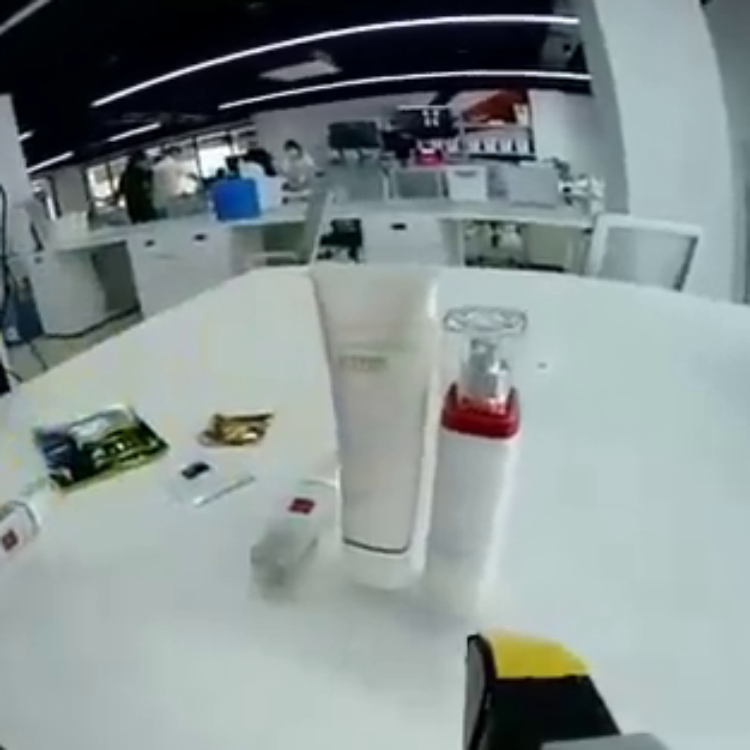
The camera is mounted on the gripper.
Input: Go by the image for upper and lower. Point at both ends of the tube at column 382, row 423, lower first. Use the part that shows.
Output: column 379, row 588 and column 370, row 258
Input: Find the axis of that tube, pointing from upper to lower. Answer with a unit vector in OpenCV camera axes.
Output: [0.05, 0.95, 0.32]
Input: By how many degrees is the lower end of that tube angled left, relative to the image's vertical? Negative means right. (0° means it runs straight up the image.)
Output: -2
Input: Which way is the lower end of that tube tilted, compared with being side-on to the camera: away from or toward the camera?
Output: away from the camera
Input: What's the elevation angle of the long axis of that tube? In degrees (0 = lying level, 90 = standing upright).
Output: 86 deg
